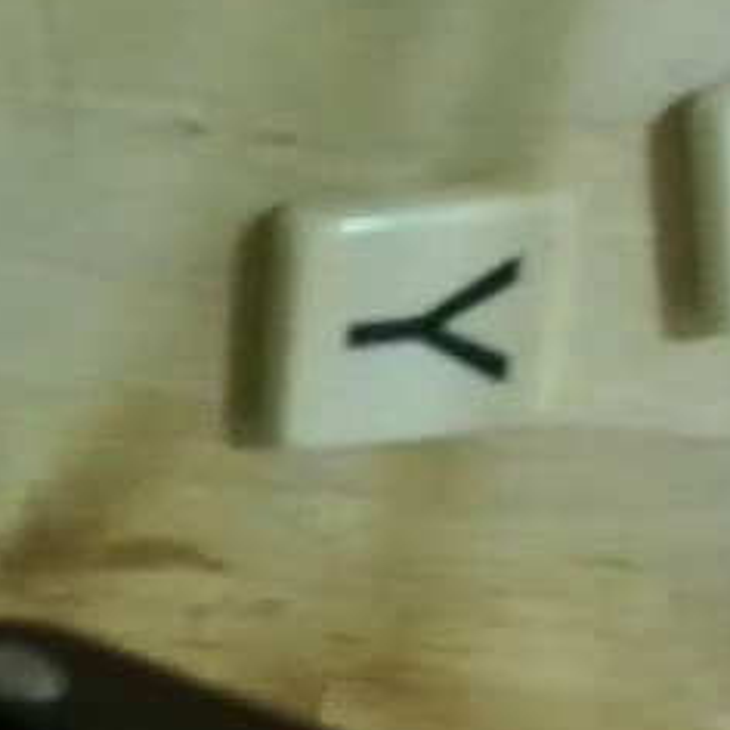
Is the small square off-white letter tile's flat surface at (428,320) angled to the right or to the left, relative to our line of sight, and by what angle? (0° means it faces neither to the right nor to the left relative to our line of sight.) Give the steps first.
Normal (right, down, forward): [0.40, 0.42, -0.82]
Result: 27° right
